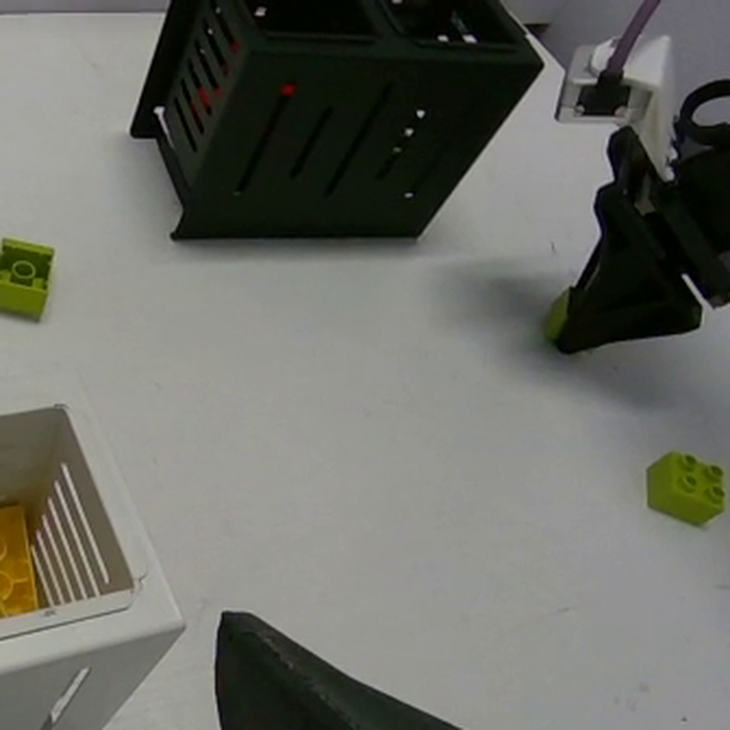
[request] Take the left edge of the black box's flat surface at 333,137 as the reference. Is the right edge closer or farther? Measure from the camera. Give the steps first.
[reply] Normal (right, down, forward): (0.37, 0.79, -0.49)
Result: Farther.
